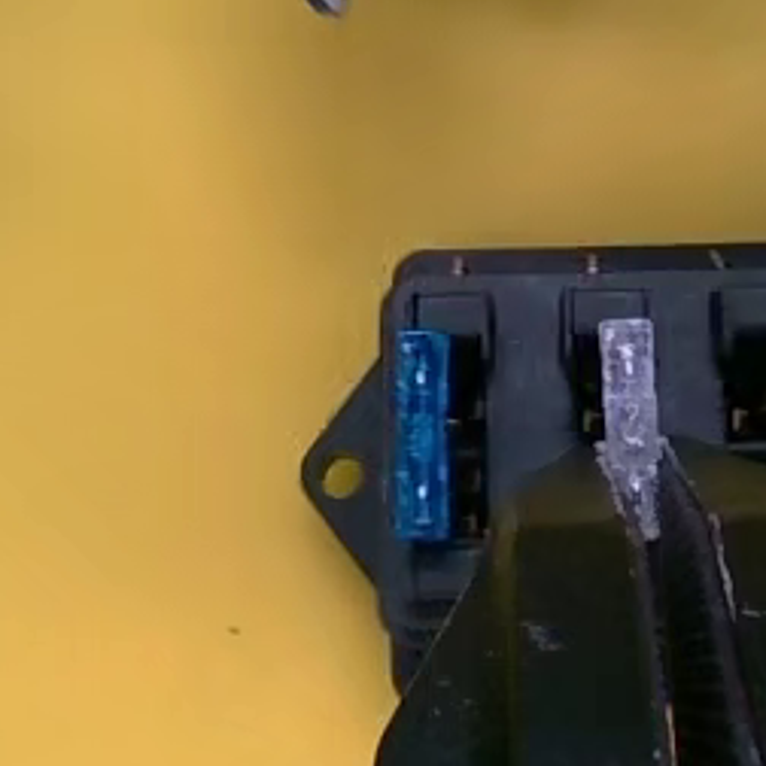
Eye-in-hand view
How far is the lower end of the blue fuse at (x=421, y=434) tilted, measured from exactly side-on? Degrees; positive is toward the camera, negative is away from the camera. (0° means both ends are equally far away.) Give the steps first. Ends: lower (x=418, y=539); upper (x=424, y=330)
Axis, upper to lower (right, down, forward): x=-0.03, y=0.99, z=-0.17
Result: 7
